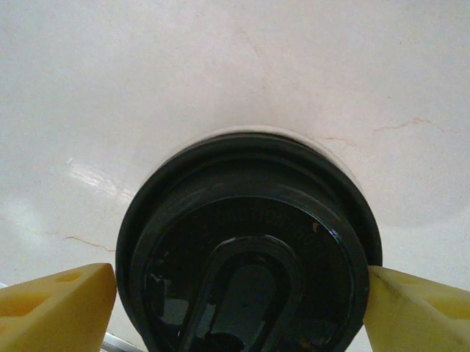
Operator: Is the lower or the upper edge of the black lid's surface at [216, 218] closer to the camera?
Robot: The upper edge
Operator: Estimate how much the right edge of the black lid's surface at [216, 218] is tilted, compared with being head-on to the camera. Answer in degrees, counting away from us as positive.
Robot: -5
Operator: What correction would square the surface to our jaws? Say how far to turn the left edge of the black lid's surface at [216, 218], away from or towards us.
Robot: Turn it 1 deg towards us
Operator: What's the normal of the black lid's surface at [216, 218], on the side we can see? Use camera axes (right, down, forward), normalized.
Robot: x=-0.01, y=0.20, z=-0.98
